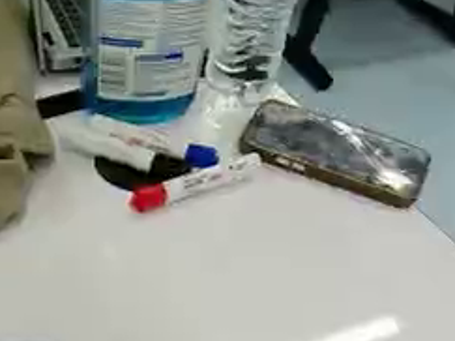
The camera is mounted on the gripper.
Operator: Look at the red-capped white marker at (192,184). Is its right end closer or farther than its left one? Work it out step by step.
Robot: Ends: right (259,163); left (130,204)
Axis, left to right (right, down, forward): x=0.81, y=-0.17, z=0.57
Result: farther
